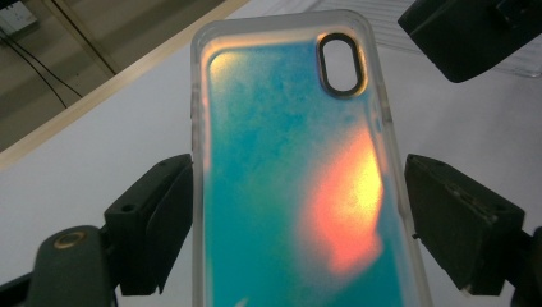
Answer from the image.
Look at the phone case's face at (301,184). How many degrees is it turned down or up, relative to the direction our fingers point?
34 degrees up
